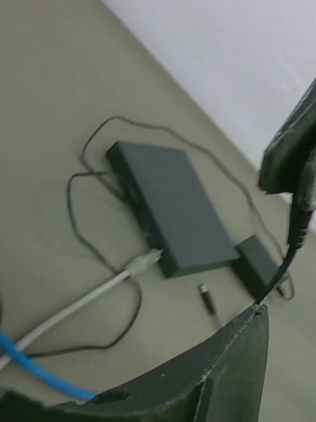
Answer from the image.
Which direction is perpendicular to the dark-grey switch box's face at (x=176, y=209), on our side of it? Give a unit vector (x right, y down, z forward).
[0.55, -0.53, -0.64]
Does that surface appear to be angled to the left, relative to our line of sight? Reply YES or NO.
NO
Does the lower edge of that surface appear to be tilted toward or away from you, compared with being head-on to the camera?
Toward
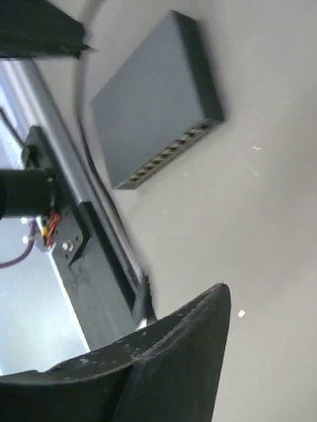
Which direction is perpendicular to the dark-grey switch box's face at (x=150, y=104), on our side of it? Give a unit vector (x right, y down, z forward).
[-0.83, 0.06, -0.55]
